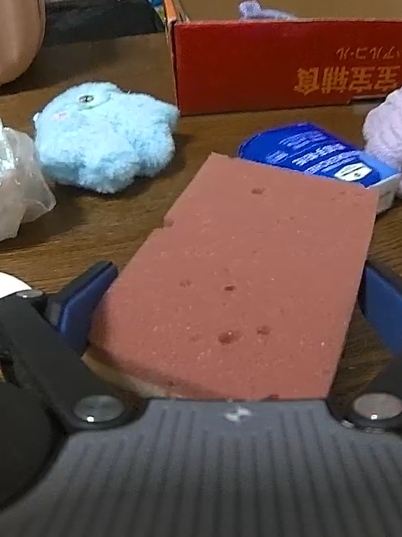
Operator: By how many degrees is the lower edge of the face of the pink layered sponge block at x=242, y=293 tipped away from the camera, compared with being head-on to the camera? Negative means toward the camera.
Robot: -40
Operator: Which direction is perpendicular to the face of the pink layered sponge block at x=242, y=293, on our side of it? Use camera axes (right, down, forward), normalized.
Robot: x=-0.05, y=-0.68, z=-0.73
